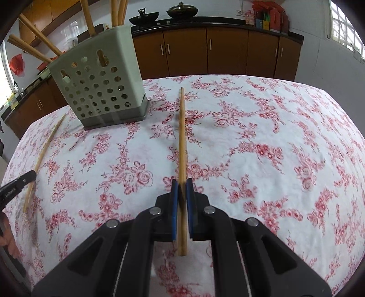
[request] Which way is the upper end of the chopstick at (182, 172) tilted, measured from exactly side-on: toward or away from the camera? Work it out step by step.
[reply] Ends: upper (182, 87); lower (183, 256)
Axis, lower to upper (right, down, forward): [0.00, -0.77, 0.64]
Result: Away from the camera
